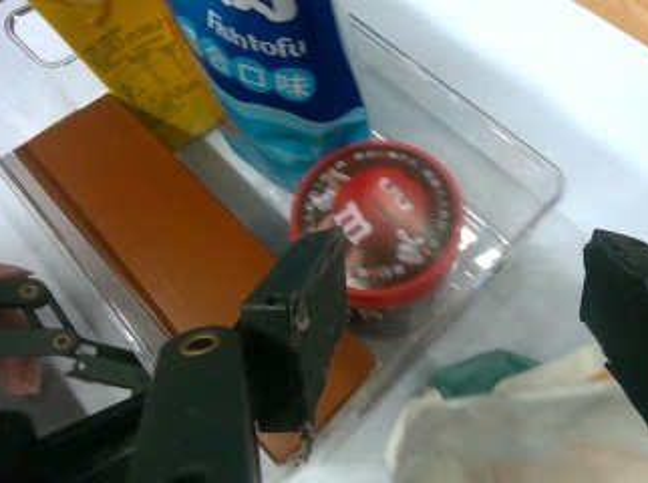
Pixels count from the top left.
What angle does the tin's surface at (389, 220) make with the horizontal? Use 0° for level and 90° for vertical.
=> 2 deg
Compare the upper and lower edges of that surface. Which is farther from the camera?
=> upper
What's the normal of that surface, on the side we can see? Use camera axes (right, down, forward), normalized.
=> (-0.21, -0.37, -0.91)
